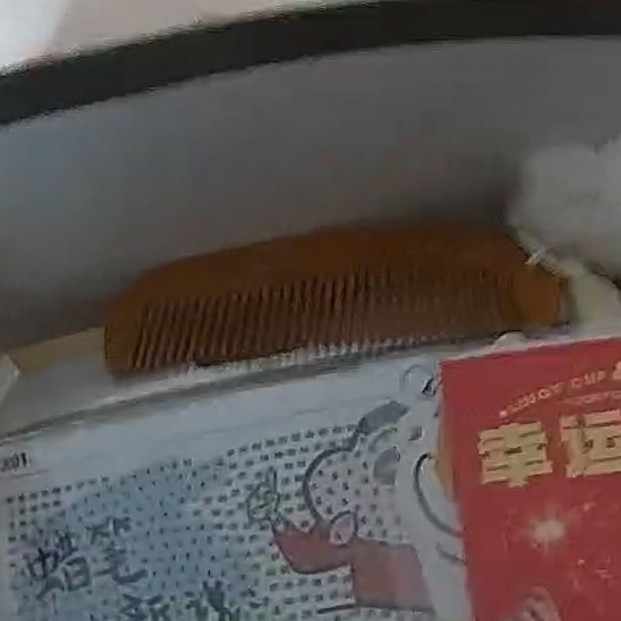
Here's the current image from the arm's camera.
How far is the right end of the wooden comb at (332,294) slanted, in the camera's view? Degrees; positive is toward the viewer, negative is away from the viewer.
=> 3
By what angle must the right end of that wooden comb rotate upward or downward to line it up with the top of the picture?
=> Turn it 7 degrees down.
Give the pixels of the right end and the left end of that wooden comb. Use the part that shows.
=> (566,271) and (101,332)
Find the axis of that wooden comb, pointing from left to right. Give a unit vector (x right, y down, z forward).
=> (0.99, -0.12, -0.08)
